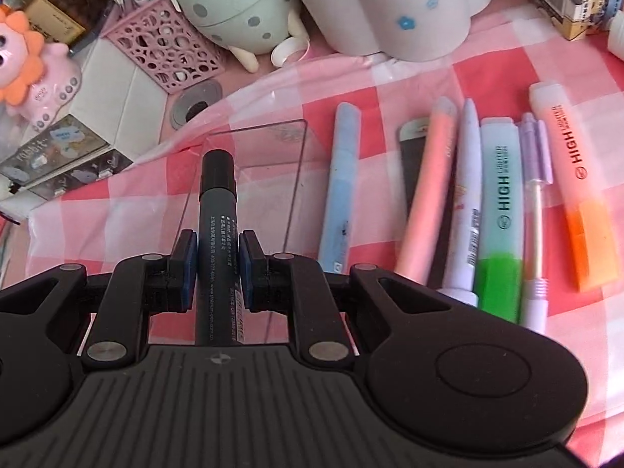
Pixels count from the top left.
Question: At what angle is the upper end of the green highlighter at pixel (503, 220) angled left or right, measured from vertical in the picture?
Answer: 1 degree right

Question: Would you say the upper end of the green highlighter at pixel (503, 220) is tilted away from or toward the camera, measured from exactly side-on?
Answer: Away from the camera

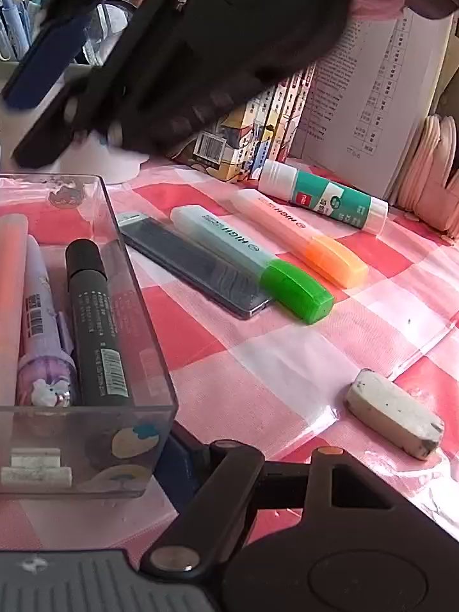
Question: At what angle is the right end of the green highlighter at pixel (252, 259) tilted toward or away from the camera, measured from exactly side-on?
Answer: 31 degrees toward the camera

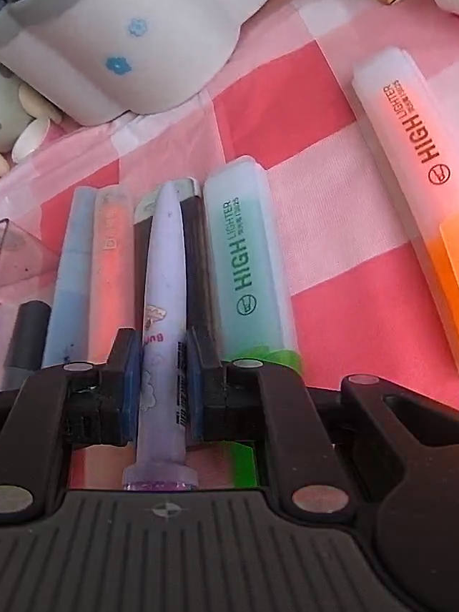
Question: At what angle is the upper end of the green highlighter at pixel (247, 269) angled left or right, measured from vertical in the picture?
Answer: 8 degrees left

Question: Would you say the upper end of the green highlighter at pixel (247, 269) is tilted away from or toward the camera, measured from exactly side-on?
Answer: Away from the camera

